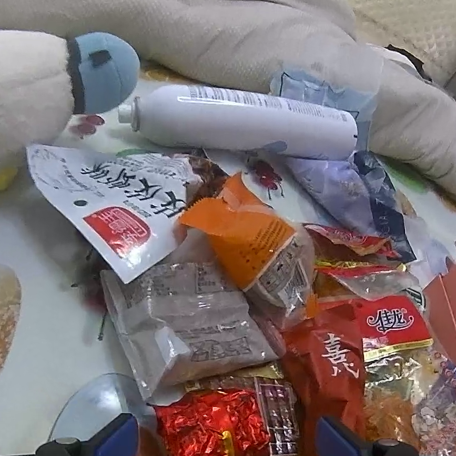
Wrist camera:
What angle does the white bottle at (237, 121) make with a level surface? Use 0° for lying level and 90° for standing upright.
8 degrees
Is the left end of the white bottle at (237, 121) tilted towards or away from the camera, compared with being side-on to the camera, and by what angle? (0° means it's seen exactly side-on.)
Towards by 22 degrees
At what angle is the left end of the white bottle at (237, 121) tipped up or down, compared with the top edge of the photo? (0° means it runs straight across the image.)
Up by 7 degrees
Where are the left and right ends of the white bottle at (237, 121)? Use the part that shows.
(117, 113) and (356, 142)
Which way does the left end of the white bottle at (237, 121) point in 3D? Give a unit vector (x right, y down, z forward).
(-0.94, -0.02, -0.34)
